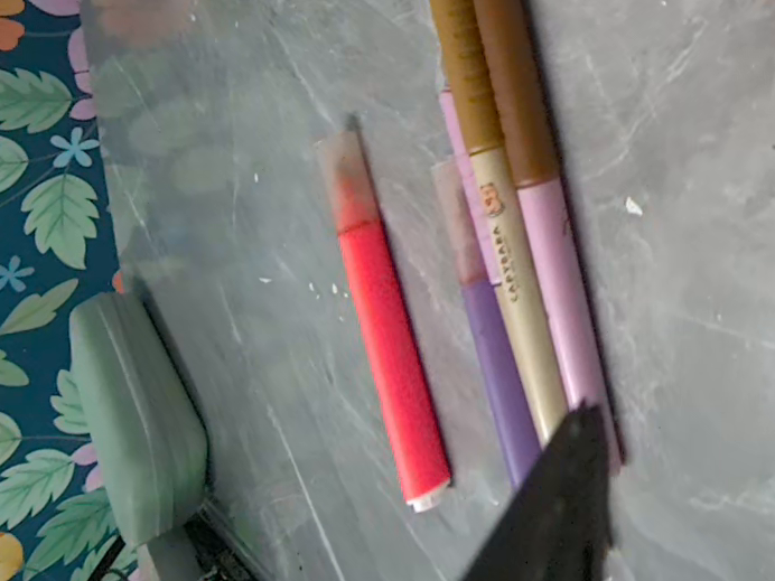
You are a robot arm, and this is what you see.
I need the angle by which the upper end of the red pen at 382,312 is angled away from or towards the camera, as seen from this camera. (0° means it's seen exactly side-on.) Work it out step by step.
Ends: upper 336,134; lower 432,506
Axis, lower to upper (right, down, forward): x=-0.31, y=-0.95, z=0.03
Result: away from the camera by 1 degree
